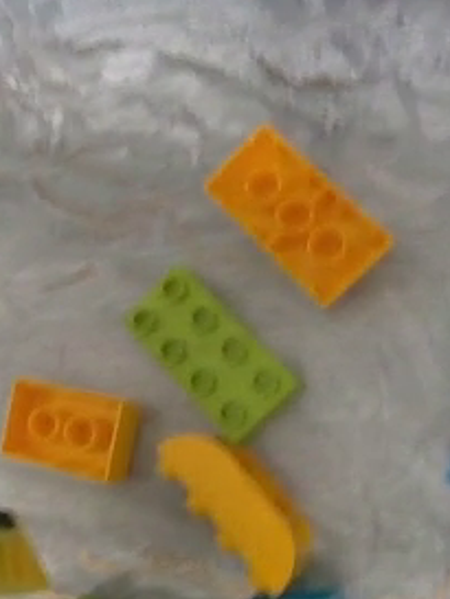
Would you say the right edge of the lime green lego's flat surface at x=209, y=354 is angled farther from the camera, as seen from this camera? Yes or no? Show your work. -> Normal (right, down, forward): [-0.28, -0.16, -0.95]
Result: No
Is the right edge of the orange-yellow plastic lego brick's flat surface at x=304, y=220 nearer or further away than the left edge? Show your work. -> Normal (right, down, forward): [-0.31, -0.12, -0.94]
Result: Nearer
